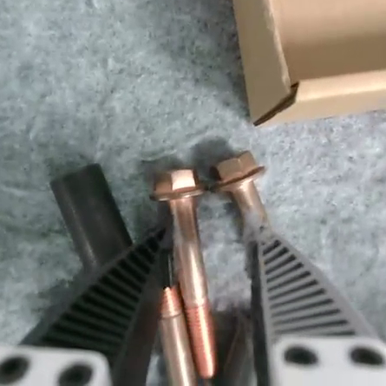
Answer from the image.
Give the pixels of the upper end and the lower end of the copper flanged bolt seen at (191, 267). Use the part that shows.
(176, 170) and (207, 378)

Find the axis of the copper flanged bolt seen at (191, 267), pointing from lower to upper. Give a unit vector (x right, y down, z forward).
(-0.15, -0.98, -0.10)

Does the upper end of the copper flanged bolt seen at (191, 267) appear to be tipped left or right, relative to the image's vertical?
Left.

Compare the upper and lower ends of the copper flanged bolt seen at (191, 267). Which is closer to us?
Upper.

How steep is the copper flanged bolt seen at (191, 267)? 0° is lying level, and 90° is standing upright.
5°.

